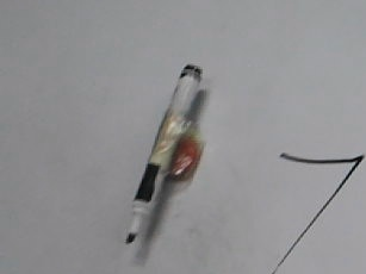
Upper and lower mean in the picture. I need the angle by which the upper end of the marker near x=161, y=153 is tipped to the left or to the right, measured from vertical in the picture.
Right by 21 degrees

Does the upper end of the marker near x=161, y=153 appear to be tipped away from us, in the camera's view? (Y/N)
Y

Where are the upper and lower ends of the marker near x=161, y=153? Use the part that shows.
x=194, y=65 and x=128, y=242

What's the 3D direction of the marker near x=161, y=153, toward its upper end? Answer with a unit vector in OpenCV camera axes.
x=0.33, y=-0.92, z=0.22

